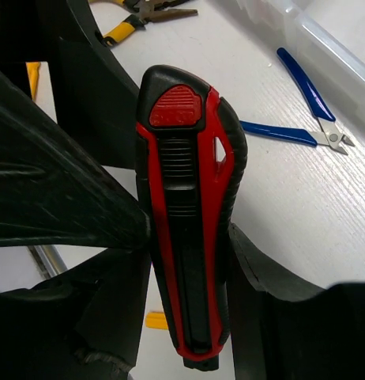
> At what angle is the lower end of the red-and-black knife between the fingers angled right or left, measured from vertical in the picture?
right by 3°
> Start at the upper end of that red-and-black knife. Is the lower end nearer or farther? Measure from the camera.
farther
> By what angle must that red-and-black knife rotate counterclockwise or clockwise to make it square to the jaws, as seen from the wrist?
turn it clockwise by 3°
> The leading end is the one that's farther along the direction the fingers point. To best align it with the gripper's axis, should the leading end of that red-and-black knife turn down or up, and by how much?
turn it down by 64°
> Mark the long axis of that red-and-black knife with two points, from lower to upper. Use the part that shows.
(198, 371) and (182, 64)
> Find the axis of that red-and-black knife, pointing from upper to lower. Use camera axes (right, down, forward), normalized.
x=0.06, y=0.92, z=0.40
